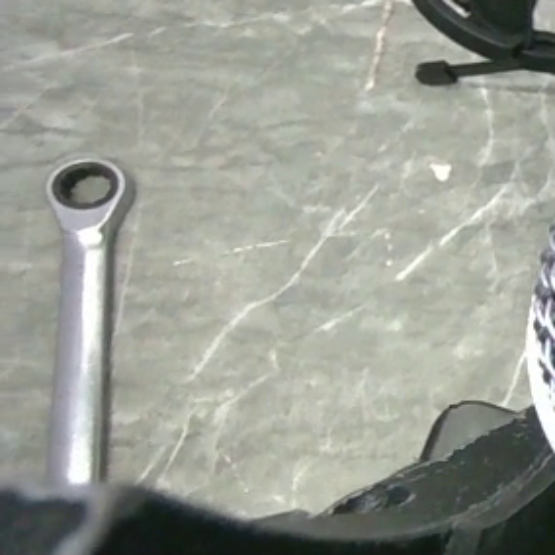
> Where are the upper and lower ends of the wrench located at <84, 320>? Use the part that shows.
<94, 159> and <75, 486>
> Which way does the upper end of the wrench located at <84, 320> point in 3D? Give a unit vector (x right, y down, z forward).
(-0.02, -0.95, 0.32)
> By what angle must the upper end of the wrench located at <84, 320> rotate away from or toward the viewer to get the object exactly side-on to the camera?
turn it 17 deg toward the viewer
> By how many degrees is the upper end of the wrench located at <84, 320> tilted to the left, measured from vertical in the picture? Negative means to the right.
-3
